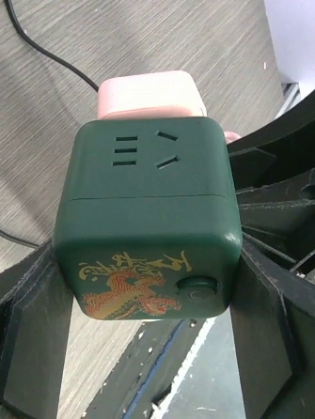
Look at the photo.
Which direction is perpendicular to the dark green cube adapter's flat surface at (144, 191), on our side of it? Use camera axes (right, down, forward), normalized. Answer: x=-0.03, y=-0.62, z=-0.78
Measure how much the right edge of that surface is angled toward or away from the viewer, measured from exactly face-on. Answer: 5 deg toward the viewer
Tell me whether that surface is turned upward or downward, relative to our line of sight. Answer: upward
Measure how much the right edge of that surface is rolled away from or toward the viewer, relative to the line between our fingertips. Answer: 3 deg toward the viewer
